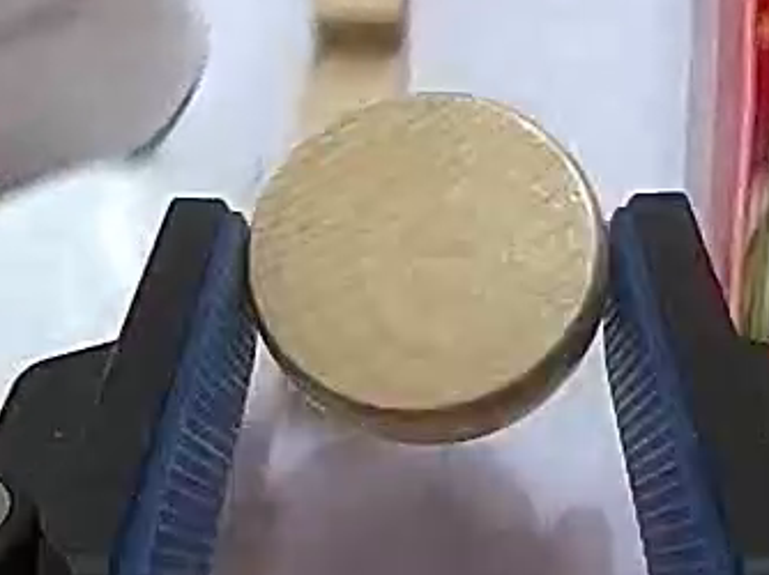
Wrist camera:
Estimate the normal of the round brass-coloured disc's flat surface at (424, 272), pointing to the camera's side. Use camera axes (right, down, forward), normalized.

(-0.10, -0.32, -0.94)

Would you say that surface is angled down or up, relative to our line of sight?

up

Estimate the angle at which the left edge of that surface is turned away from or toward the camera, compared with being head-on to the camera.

away from the camera by 4 degrees

